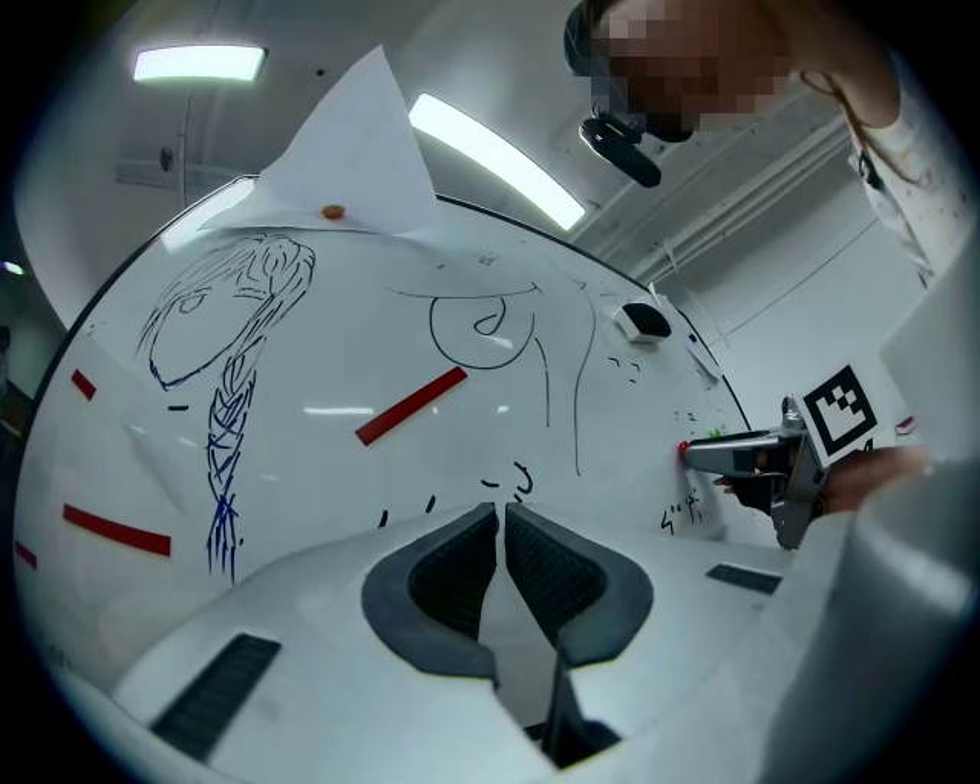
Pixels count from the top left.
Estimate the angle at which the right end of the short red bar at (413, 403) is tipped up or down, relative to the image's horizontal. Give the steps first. Ends: right (464, 370); left (360, 439)
Result: 34 deg up
